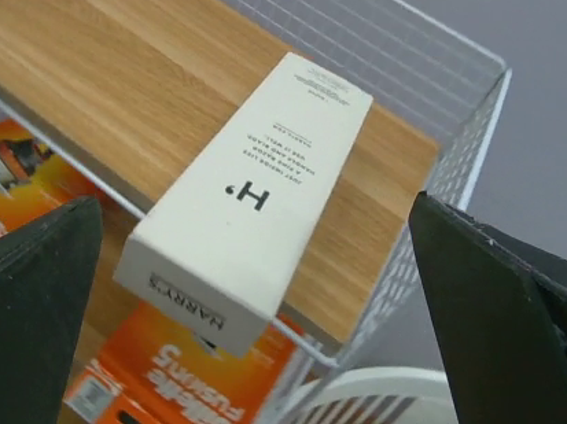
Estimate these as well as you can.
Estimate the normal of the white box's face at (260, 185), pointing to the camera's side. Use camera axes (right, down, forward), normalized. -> x=0.37, y=-0.61, z=-0.70
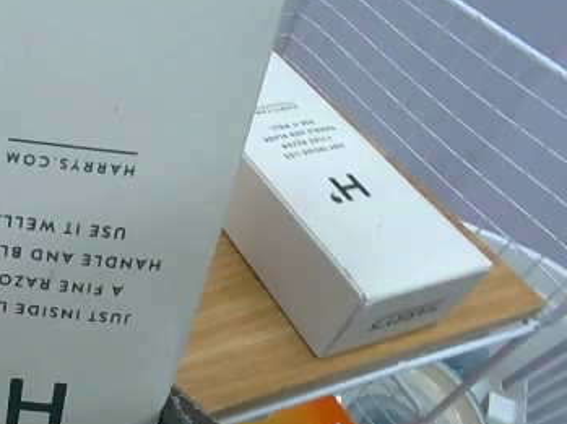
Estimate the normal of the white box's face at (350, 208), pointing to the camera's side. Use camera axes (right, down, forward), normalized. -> x=0.34, y=-0.70, z=-0.62
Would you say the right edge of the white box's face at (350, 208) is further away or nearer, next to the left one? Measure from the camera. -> further away
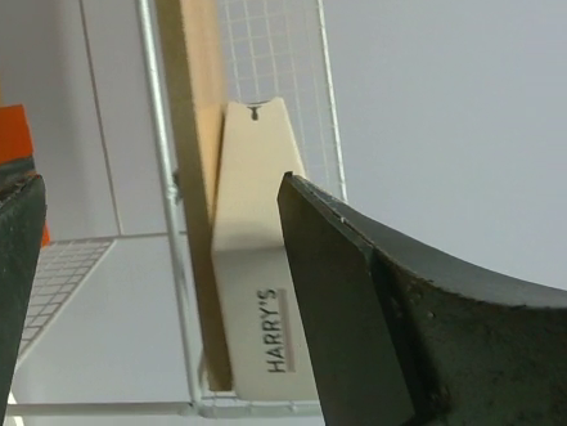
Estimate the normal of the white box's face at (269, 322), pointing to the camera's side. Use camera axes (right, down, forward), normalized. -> x=-0.09, y=0.36, z=-0.93
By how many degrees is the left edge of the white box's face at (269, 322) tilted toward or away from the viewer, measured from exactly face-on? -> away by 9°
